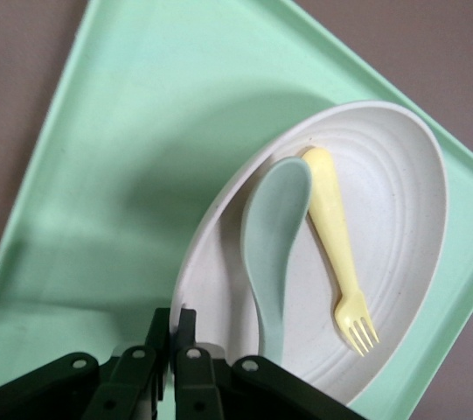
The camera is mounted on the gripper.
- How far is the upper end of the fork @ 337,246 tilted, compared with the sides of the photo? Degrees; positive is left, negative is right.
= 13
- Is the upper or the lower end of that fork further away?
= lower
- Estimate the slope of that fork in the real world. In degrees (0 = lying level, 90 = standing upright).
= 3°
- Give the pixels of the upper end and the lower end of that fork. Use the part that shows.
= 314,148 and 362,355
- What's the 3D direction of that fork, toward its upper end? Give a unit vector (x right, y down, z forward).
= (-0.31, -0.82, -0.47)
